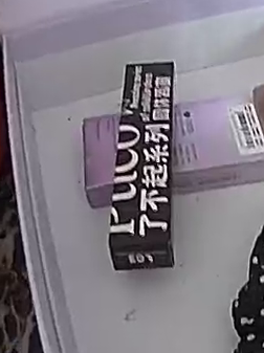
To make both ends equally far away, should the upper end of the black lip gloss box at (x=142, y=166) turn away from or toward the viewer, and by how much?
Turn it toward the viewer by 44°

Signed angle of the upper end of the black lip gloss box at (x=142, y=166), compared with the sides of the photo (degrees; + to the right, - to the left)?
4

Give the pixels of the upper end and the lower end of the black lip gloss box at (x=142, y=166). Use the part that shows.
(x=151, y=60) and (x=136, y=271)

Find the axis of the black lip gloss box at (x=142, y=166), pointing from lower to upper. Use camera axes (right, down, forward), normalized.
[0.06, -0.74, 0.67]

